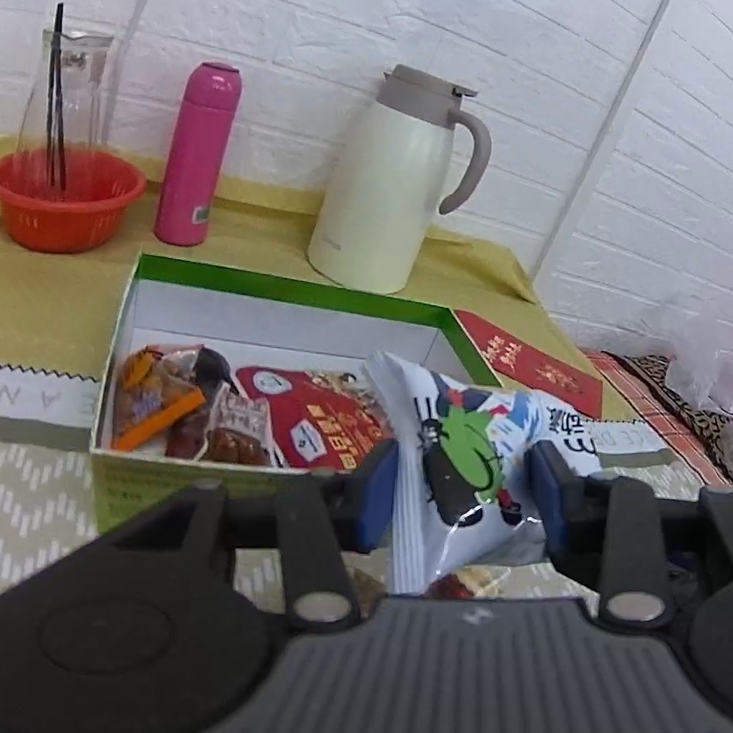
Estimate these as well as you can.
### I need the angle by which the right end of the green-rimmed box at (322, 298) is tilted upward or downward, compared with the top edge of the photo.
11° down.

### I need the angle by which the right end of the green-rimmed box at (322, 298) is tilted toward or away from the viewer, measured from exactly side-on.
15° away.

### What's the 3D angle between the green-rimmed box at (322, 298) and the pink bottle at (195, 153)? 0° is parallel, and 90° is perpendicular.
89°.

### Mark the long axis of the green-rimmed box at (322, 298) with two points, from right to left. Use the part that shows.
(508, 334) and (138, 262)

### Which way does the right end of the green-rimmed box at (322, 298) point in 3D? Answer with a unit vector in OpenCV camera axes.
(0.93, 0.13, 0.33)

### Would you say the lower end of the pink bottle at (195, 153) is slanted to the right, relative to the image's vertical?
No.

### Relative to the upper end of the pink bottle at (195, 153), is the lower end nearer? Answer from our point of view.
No.

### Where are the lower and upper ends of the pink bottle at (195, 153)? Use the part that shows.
(173, 245) and (222, 63)

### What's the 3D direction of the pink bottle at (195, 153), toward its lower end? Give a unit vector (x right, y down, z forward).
(-0.30, 0.82, 0.48)

